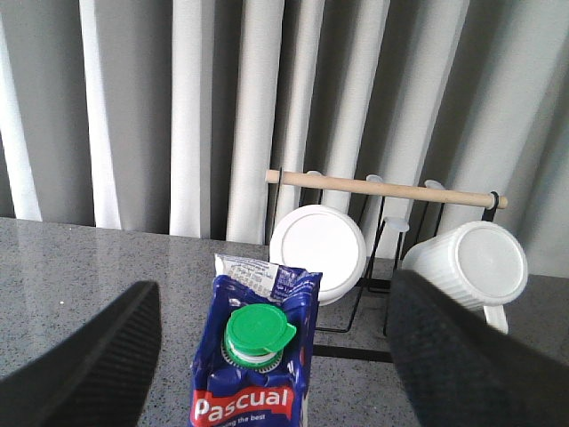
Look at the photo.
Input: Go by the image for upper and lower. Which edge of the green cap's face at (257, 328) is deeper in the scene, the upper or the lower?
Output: upper
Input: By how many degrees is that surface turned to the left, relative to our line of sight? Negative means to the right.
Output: 7
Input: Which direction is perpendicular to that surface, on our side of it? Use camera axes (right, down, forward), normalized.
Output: x=-0.05, y=-0.83, z=-0.56
